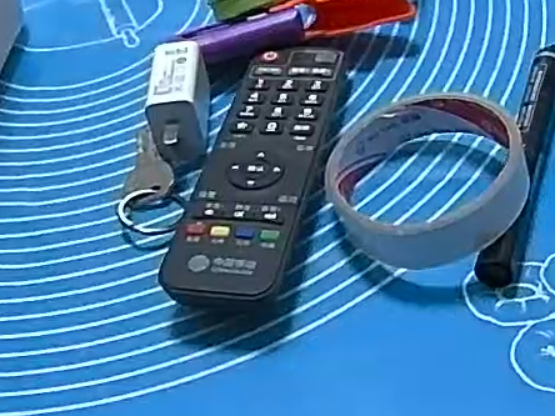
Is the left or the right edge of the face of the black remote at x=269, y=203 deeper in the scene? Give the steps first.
Normal (right, down, forward): [-0.13, -0.72, -0.68]
Result: left
